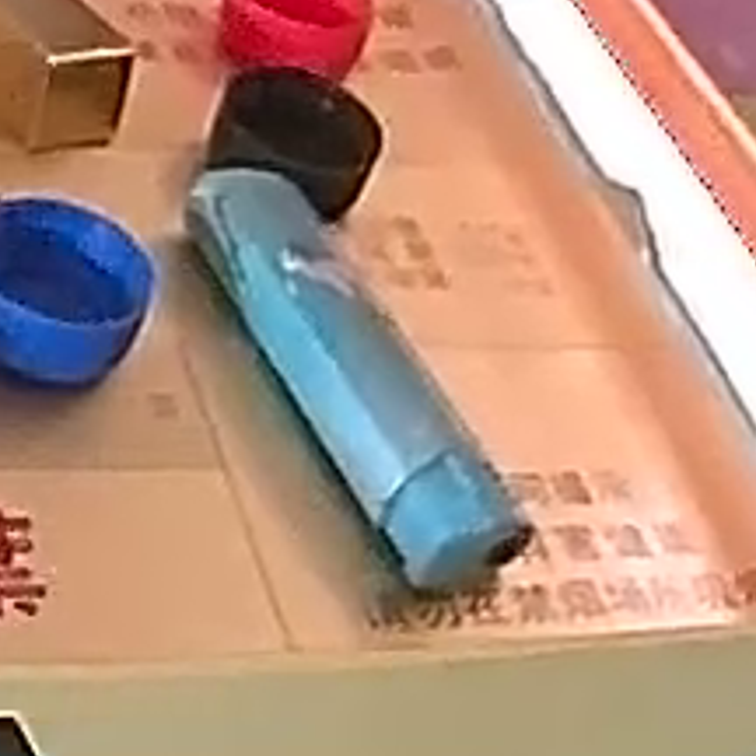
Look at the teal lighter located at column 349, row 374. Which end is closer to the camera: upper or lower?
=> Lower
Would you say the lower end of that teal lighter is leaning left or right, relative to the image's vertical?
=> Right
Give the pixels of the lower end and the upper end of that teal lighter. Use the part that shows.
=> column 484, row 582 and column 209, row 168
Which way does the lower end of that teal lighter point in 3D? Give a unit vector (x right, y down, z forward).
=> (0.49, 0.70, -0.52)
